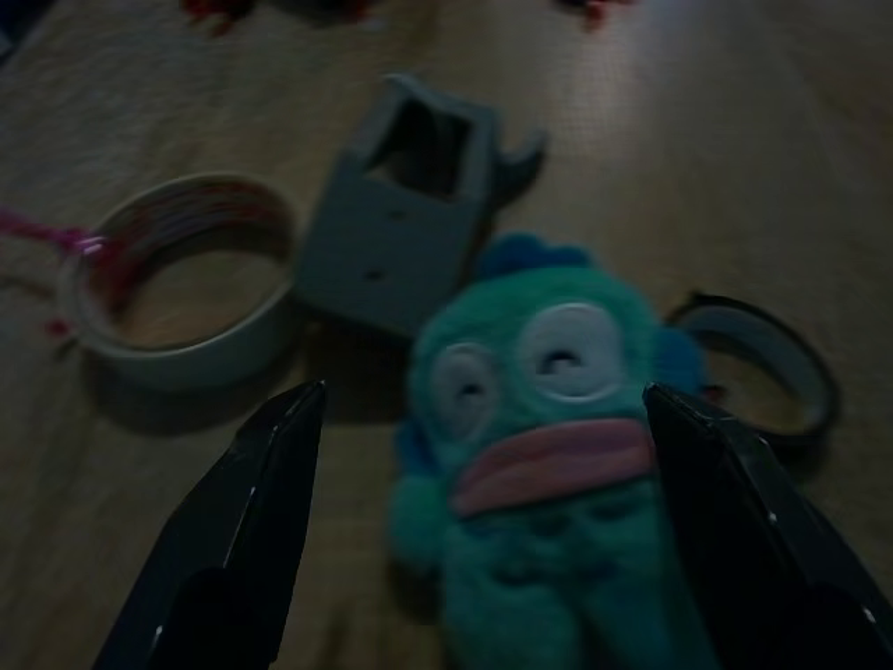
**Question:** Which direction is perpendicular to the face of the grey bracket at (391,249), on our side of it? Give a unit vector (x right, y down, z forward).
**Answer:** (0.00, -0.34, -0.94)

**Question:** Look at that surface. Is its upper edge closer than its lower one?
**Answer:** No.

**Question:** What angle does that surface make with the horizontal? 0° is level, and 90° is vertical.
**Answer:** 14 degrees.

